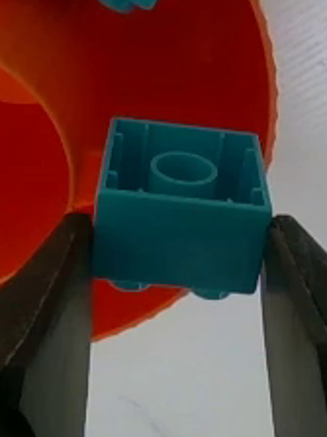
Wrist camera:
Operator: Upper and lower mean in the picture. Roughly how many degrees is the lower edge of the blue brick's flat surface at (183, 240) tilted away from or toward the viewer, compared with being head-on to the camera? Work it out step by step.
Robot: Normal (right, down, forward): [0.00, 0.49, -0.87]
Result: 31 degrees away
